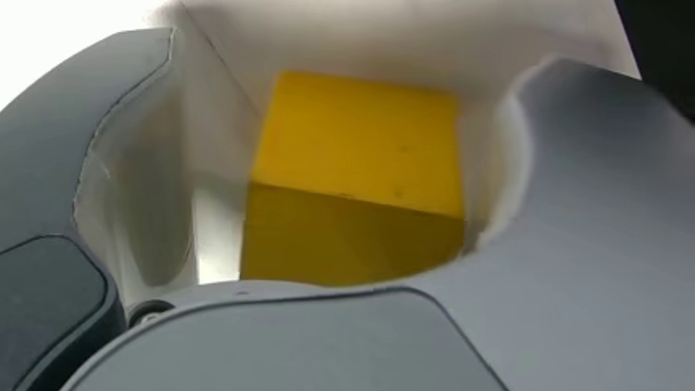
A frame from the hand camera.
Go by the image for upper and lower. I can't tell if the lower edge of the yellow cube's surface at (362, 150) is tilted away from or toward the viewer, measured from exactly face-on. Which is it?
Toward the viewer

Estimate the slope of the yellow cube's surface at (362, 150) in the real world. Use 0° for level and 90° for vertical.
89°

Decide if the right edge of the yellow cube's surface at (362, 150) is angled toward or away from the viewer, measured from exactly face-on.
Away from the viewer

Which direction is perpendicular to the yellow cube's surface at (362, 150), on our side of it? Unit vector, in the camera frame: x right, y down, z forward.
(0.17, -0.73, -0.67)

